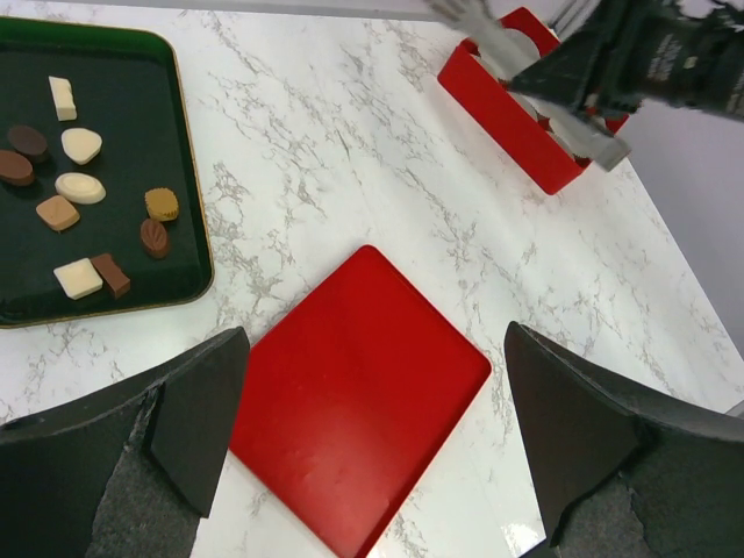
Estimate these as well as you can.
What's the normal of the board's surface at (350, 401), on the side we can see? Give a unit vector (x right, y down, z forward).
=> [0.35, -0.36, -0.86]
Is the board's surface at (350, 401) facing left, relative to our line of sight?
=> no
